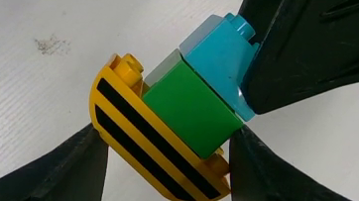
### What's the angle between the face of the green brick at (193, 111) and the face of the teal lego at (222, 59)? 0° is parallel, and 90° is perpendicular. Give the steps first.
Normal (right, down, forward): (0.00, 0.28, -0.96)
Other normal: (0.15, 0.13, -0.98)
Result: 12°

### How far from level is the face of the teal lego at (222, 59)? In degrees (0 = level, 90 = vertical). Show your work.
Normal (right, down, forward): (0.15, 0.13, -0.98)
Up: (0.27, -0.14, -0.95)
Result: 17°

